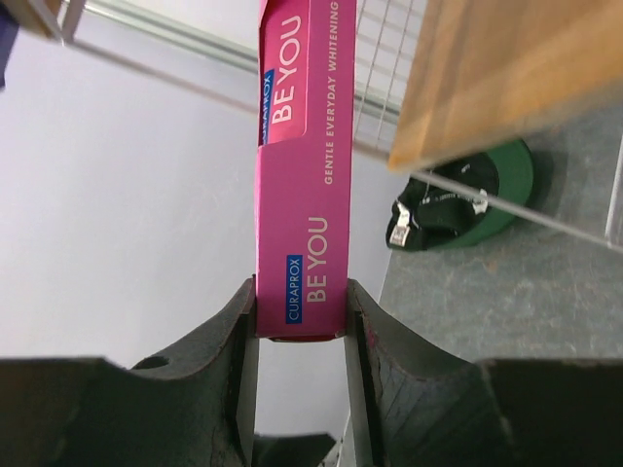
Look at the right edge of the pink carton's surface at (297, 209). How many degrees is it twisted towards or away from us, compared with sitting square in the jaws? 7° away.
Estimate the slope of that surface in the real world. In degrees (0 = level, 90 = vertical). 82°.
